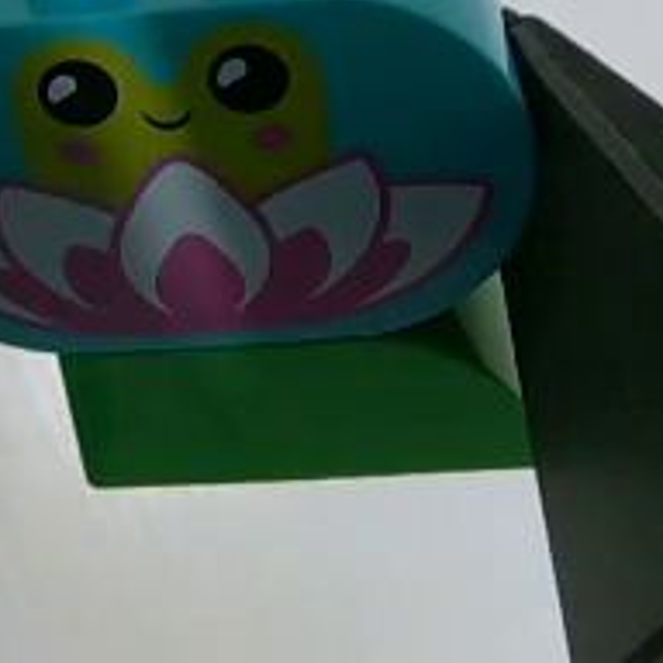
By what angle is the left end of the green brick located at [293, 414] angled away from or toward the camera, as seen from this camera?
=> away by 6 deg
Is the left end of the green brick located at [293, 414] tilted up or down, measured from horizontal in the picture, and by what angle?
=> down by 4 deg
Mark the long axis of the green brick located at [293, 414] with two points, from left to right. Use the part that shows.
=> [63, 430] and [524, 398]
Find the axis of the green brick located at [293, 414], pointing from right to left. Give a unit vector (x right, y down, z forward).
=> x=-0.99, y=0.09, z=0.07
